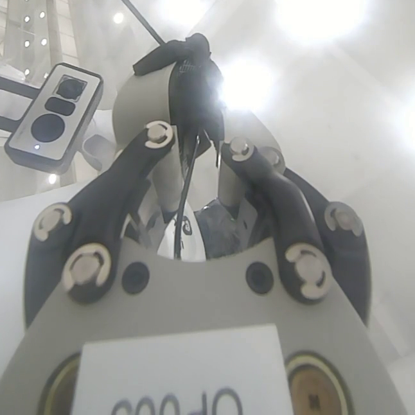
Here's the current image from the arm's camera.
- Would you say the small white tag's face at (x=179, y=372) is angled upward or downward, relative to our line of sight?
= Up.
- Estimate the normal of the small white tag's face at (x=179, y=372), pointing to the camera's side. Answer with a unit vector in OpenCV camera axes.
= [0.04, -0.49, -0.87]
